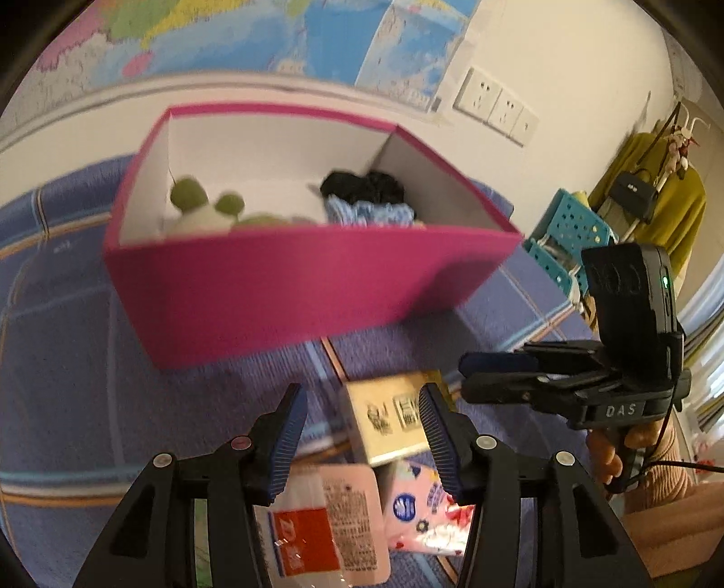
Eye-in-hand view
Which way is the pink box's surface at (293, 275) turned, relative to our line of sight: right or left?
Right.
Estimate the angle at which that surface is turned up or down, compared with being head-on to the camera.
49° down.
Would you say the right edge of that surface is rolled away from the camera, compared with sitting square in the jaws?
Yes.
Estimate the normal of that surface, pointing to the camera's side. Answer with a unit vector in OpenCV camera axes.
[0.41, 0.77, -0.49]
